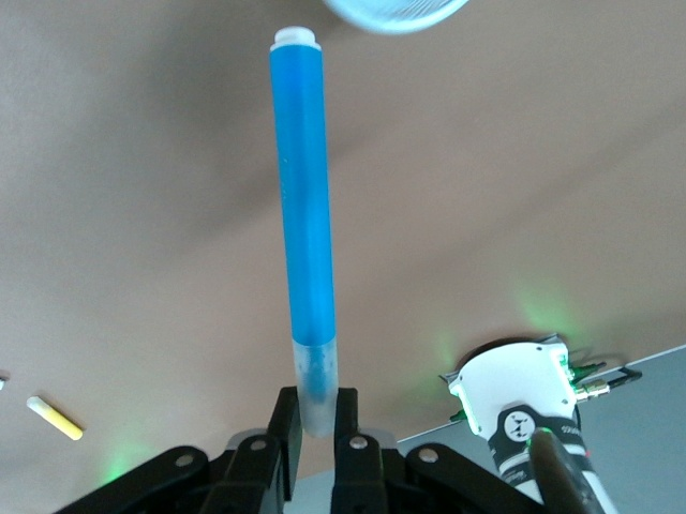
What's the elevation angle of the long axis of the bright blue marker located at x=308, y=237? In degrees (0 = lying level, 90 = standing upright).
27°.
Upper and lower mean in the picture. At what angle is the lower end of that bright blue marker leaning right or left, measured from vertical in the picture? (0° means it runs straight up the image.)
4° right.
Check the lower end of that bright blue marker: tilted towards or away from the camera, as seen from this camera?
Away.
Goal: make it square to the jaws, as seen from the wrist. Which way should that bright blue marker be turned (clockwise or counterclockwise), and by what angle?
Turn it 1° clockwise.
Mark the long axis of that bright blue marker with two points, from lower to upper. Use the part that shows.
x=322, y=436 and x=295, y=27
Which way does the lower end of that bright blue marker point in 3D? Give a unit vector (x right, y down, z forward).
x=0.04, y=0.95, z=0.32
